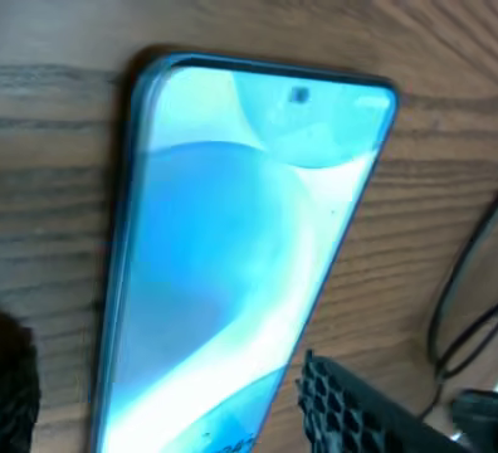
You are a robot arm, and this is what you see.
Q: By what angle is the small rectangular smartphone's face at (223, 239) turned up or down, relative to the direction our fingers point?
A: 8° down
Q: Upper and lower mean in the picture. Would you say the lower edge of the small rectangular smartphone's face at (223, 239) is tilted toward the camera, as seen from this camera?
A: No
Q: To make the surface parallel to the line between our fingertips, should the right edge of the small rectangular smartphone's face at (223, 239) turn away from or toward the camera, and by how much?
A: Turn it 29° toward the camera
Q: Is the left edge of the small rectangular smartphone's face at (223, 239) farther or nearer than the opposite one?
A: Nearer
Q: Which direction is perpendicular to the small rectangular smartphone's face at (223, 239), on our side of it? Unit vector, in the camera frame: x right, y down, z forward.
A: (0.60, 0.49, -0.63)
